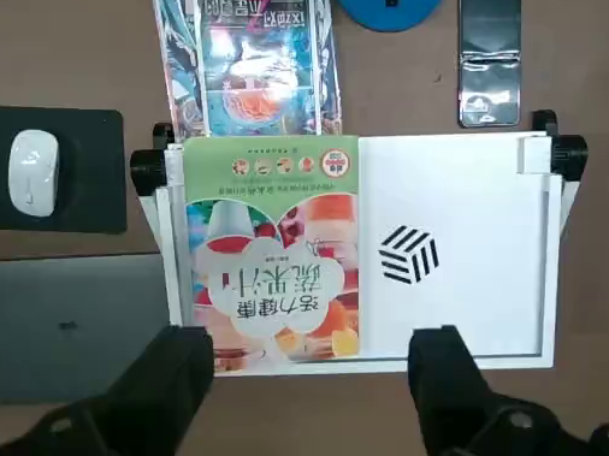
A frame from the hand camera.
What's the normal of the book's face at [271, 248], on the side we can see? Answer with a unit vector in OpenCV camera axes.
(0.15, 0.26, -0.95)
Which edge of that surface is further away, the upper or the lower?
the lower edge
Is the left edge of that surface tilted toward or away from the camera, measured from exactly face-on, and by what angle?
5° toward the camera
